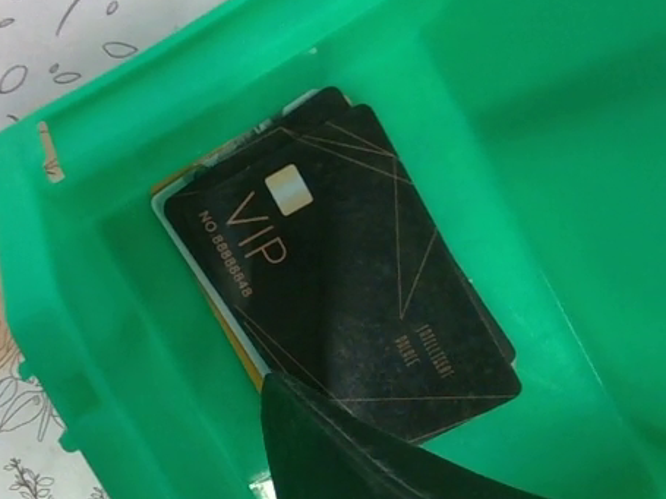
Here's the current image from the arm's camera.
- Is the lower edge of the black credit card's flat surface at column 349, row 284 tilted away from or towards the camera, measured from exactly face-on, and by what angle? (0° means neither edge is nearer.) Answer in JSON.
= {"direction": "away", "degrees": 4}
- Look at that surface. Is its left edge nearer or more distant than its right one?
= nearer
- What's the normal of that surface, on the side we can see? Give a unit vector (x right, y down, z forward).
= [0.21, 0.02, -0.98]
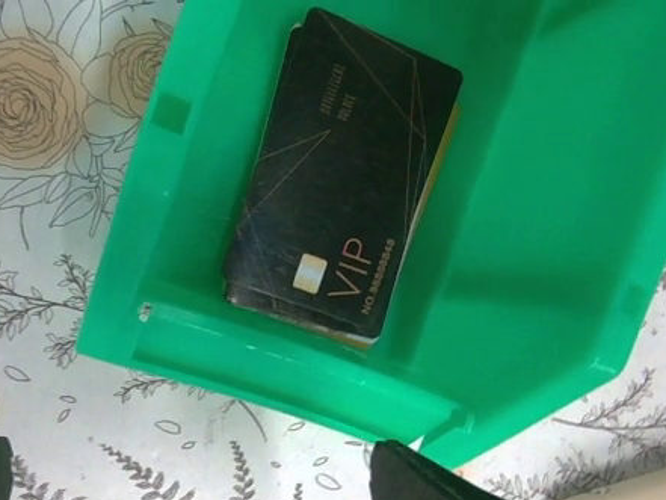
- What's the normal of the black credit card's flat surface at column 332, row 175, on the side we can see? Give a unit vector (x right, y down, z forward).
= [0.32, -0.03, -0.95]
